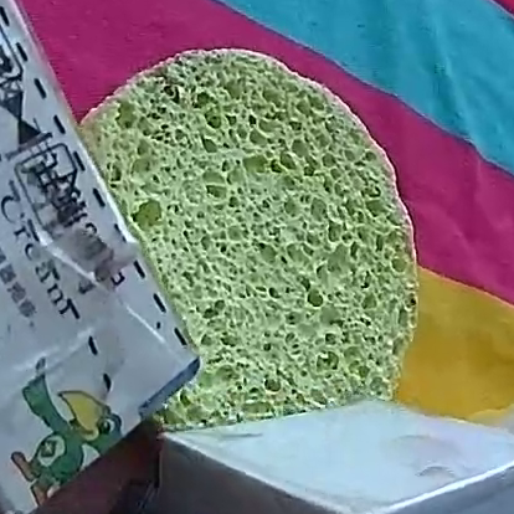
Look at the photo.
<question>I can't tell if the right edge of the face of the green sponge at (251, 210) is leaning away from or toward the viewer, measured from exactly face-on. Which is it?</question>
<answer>away from the viewer</answer>
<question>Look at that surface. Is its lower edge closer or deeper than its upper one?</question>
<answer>closer</answer>
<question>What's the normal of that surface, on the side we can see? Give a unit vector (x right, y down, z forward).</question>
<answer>x=0.61, y=-0.18, z=-0.77</answer>
